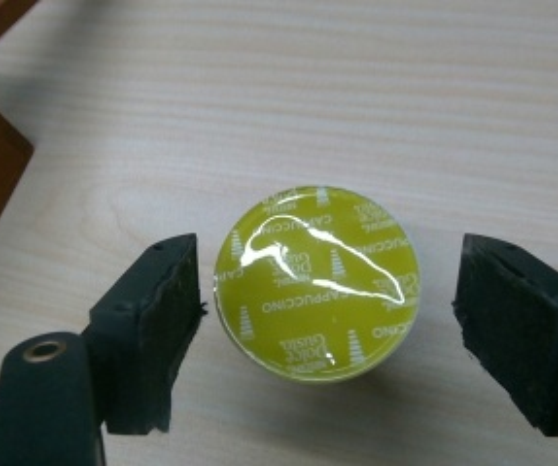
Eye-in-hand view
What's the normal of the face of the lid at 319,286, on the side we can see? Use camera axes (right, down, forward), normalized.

[-0.08, -0.35, -0.93]

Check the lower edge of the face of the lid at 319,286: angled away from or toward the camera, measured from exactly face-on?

Toward.

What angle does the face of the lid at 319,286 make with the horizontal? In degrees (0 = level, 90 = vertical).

5 degrees.

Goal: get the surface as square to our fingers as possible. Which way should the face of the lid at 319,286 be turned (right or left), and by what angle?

Turn it right by 5 degrees.

